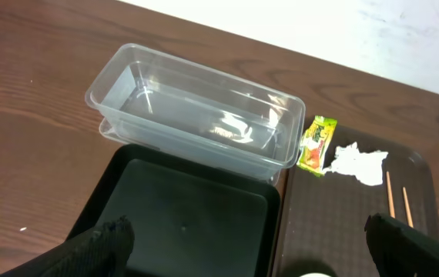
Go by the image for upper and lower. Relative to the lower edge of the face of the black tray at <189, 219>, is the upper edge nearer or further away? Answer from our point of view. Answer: Further away
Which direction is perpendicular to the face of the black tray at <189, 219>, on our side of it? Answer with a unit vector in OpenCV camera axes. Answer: x=0.10, y=-0.47, z=-0.88
